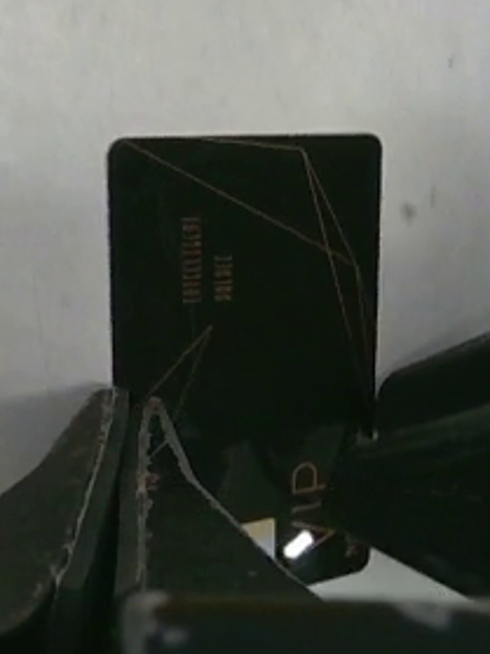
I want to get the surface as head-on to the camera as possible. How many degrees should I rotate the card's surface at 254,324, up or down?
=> Turn it up by 11°.
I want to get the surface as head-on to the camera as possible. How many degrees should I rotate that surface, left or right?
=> Turn it left by 31°.
